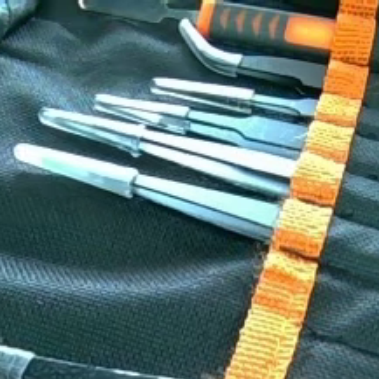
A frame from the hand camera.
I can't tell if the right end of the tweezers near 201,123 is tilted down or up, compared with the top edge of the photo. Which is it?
down
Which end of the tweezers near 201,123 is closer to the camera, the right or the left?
right
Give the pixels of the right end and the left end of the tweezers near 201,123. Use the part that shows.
304,143 and 94,103
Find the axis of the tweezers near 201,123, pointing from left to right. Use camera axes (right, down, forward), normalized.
(0.97, 0.18, -0.15)
